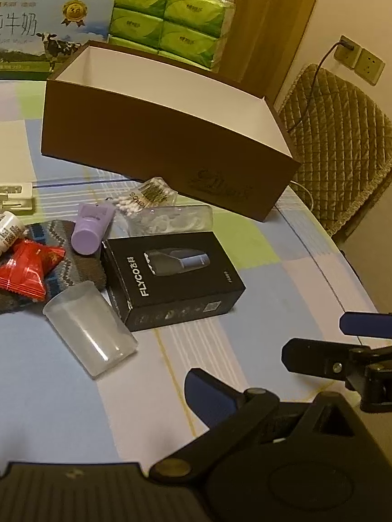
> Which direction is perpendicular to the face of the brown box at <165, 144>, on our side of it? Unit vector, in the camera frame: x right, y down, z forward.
[-0.04, 0.75, -0.66]
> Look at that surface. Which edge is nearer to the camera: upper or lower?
upper
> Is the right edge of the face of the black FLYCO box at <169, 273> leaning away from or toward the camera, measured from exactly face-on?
away
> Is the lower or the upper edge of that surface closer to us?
lower
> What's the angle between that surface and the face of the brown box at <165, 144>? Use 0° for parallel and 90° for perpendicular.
88 degrees
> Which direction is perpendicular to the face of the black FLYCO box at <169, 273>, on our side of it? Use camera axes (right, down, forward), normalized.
[0.38, -0.63, -0.68]
